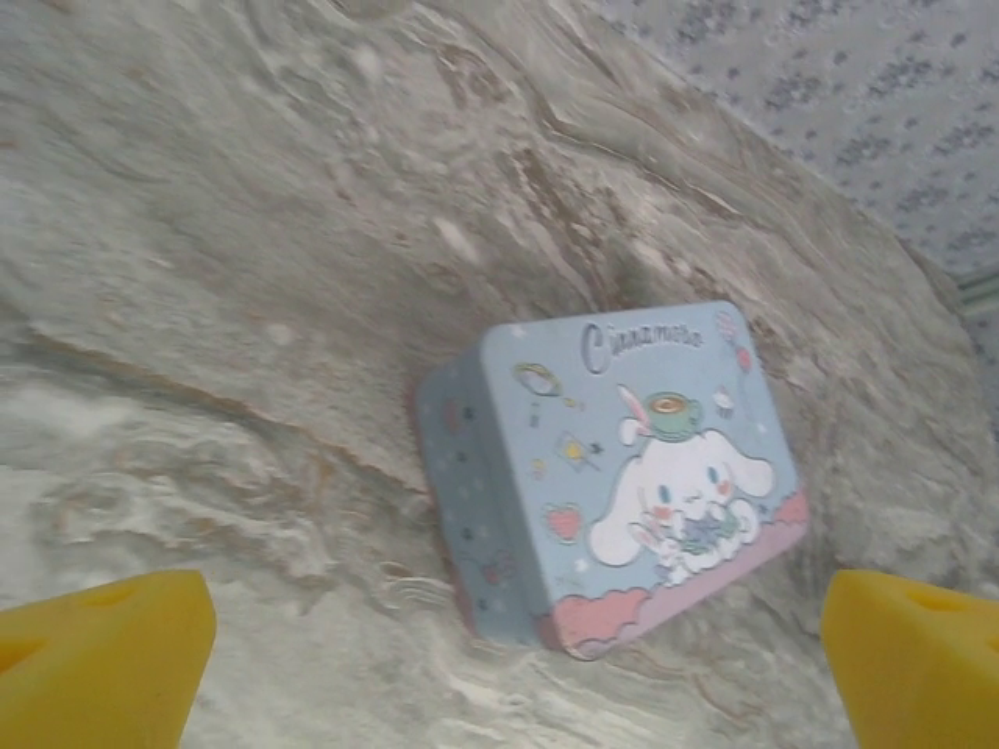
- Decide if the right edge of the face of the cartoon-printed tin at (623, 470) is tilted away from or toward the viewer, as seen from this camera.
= Away.
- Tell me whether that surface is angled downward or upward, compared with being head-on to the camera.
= Up.
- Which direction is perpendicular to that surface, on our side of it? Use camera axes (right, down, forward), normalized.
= (0.53, -0.27, -0.80)
